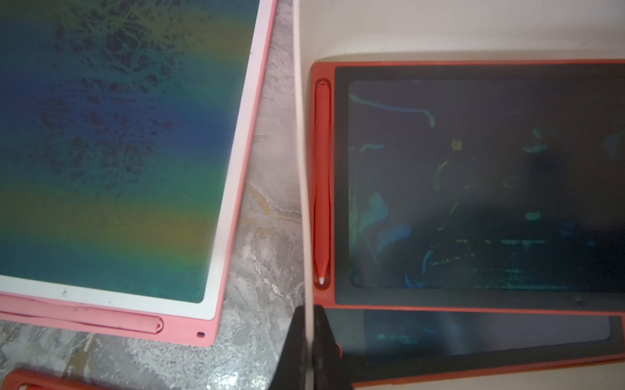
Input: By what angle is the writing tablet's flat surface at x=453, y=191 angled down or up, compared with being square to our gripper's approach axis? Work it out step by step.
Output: Normal (right, down, forward): (0.02, -0.02, -1.00)
Fingers: (-0.01, -0.46, 0.89)
Result: 29 degrees up
